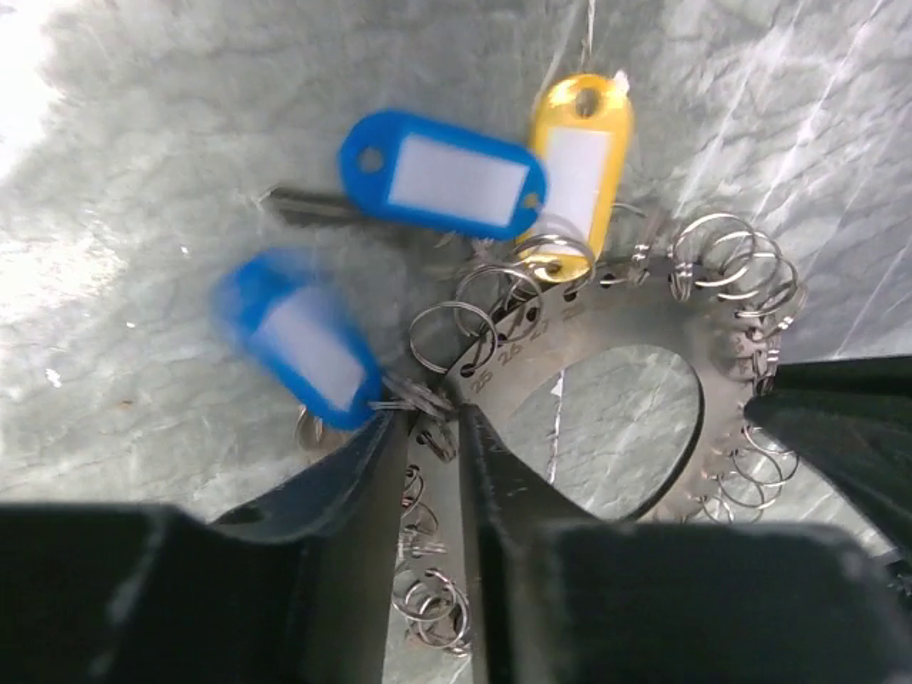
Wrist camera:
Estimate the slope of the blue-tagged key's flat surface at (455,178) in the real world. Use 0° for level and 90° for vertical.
4 deg

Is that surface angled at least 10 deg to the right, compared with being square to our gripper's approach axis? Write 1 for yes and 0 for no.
1

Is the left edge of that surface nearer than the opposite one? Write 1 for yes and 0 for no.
1

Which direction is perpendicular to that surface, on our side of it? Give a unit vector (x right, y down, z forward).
(0.38, 0.41, -0.83)

